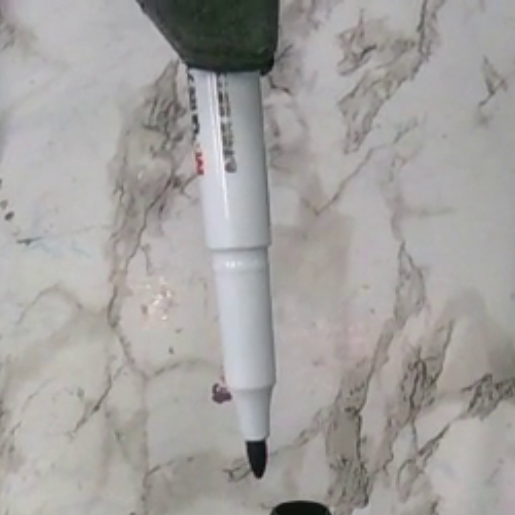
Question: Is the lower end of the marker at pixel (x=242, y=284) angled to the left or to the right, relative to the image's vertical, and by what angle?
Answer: 5° right

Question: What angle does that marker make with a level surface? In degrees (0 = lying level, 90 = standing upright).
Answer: 36°

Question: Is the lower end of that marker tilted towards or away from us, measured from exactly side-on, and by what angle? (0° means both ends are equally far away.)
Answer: 6° away

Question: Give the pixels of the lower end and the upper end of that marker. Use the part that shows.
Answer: (x=258, y=477) and (x=224, y=68)

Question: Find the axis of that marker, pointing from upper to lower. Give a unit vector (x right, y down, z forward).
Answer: x=0.07, y=0.99, z=0.08

